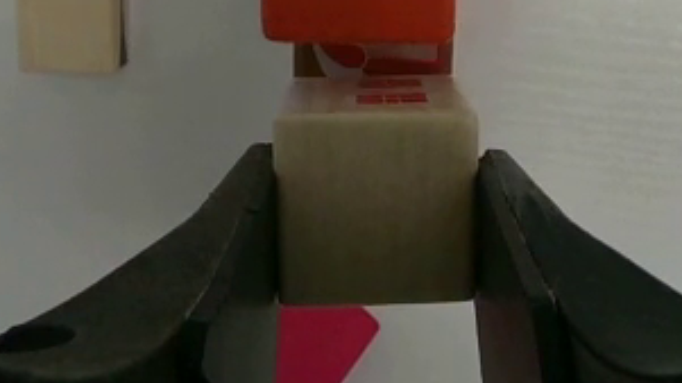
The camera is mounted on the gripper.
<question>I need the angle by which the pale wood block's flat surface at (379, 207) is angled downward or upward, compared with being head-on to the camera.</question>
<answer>23° down</answer>
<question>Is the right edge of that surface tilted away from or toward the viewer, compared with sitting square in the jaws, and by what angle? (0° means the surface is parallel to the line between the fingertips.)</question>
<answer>3° toward</answer>
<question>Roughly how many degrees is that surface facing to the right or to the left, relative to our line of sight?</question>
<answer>4° left</answer>
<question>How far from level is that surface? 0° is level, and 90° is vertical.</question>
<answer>2°</answer>
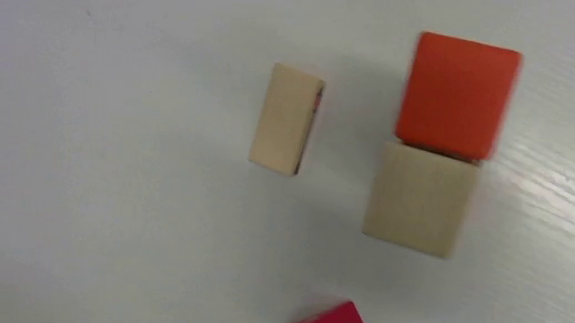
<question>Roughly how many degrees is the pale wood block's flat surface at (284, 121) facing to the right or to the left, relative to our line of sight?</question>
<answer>24° left</answer>
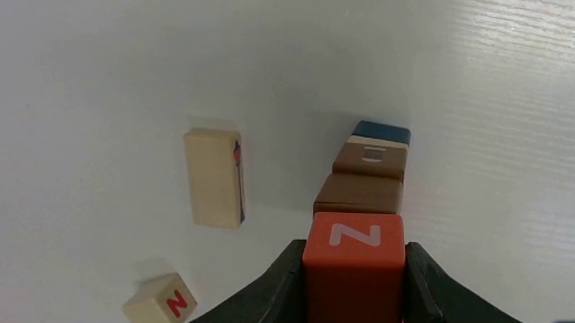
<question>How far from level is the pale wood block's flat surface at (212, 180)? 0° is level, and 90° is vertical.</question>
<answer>2°</answer>
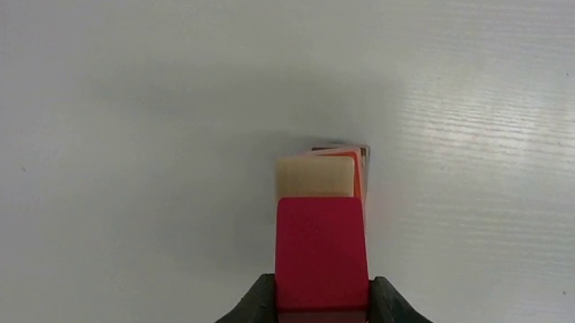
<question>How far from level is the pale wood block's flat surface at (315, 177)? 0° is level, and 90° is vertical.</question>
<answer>20°</answer>
